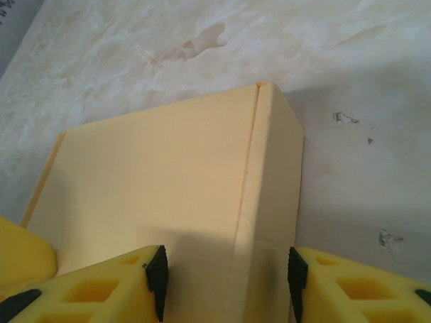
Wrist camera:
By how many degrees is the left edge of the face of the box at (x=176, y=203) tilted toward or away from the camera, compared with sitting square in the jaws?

away by 31 degrees

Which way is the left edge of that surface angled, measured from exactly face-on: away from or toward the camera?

away

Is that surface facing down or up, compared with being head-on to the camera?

up

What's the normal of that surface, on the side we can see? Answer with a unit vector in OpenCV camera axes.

(-0.54, -0.35, -0.77)

